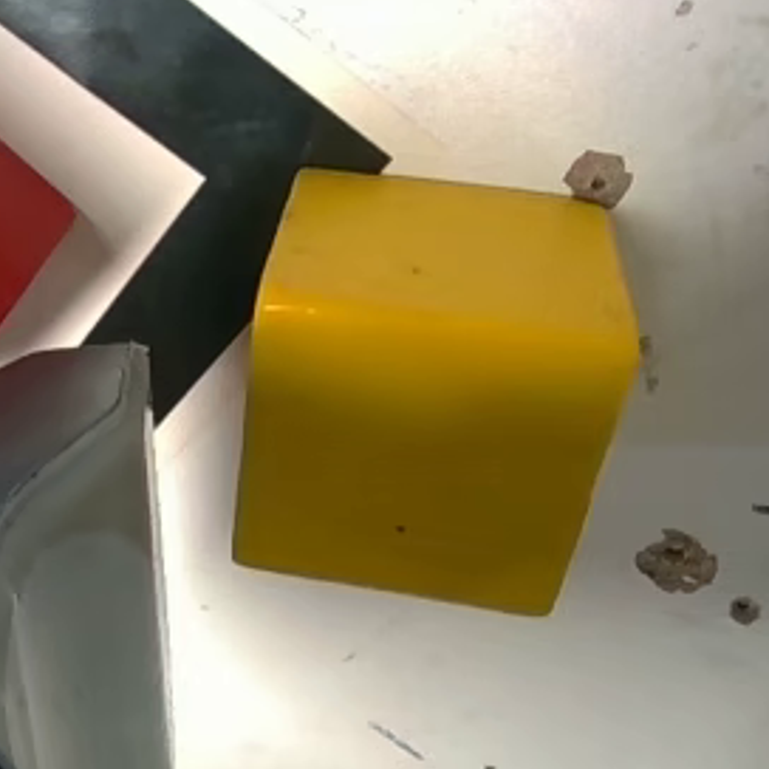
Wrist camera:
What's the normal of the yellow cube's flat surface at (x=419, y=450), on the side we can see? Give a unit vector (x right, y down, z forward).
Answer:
[-0.07, 0.49, -0.87]
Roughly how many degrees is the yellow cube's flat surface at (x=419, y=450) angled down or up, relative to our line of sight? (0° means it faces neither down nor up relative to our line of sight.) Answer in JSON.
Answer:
{"direction": "down", "degrees": 33}
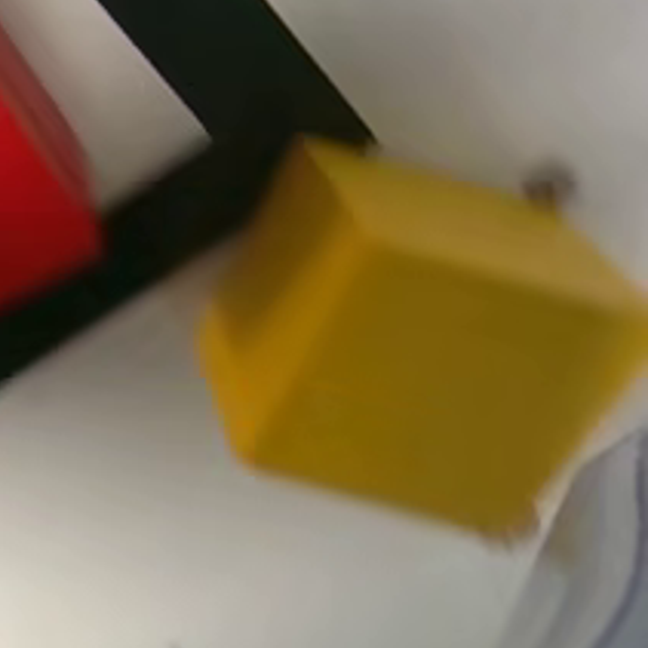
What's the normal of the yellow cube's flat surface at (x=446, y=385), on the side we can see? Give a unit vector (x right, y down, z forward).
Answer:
[0.22, 0.46, -0.86]
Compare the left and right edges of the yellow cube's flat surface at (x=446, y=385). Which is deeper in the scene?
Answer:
The right edge
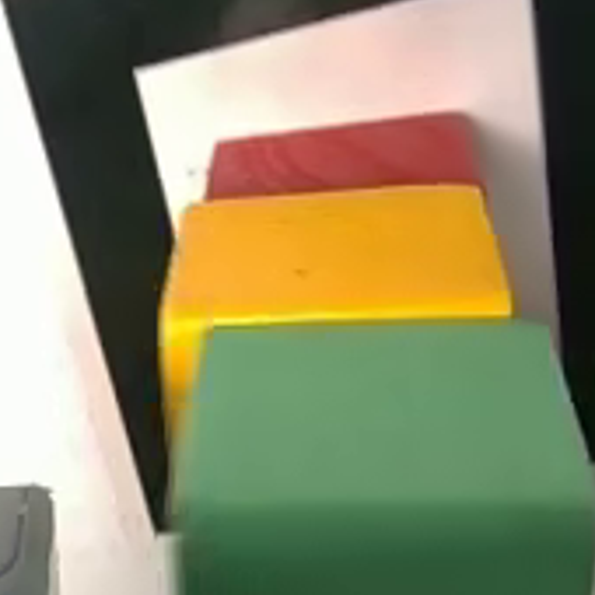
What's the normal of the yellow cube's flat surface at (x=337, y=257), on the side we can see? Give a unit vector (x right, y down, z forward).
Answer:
[-0.04, -0.91, -0.41]
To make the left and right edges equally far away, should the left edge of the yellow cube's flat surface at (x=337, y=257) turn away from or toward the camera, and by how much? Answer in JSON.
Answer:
{"turn": "toward", "degrees": 4}
